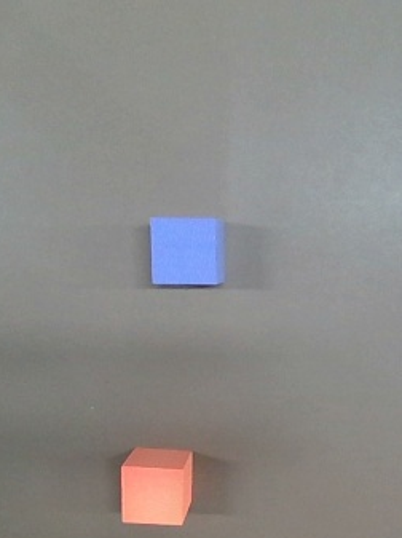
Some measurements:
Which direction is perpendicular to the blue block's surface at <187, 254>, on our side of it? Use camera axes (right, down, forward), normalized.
[-0.16, 0.05, -0.99]
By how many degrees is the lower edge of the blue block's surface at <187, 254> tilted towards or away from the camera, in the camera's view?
2 deg away
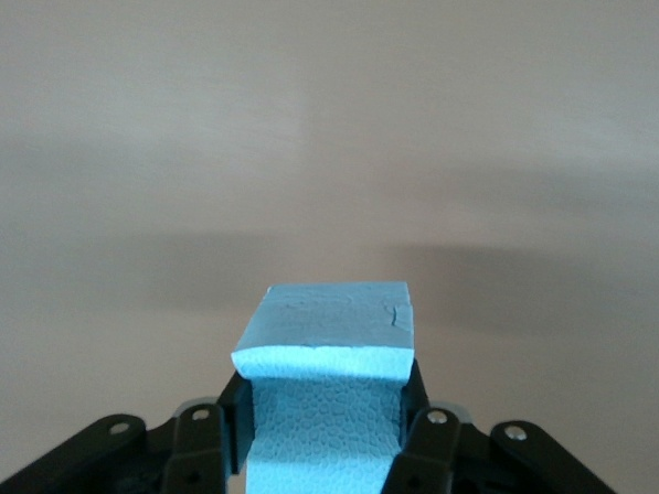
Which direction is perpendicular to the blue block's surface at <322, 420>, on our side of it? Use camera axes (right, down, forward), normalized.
[-0.10, 0.11, -0.99]
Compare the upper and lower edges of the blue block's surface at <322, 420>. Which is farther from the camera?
lower
